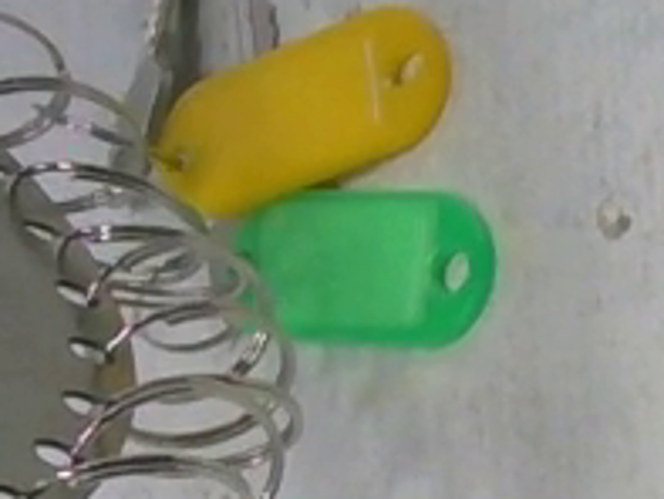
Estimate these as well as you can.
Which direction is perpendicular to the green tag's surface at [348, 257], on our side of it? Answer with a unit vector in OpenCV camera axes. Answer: (-0.75, -0.24, -0.61)
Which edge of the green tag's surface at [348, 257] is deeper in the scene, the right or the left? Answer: The left edge
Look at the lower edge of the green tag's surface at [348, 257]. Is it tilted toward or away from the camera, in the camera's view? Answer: Toward the camera
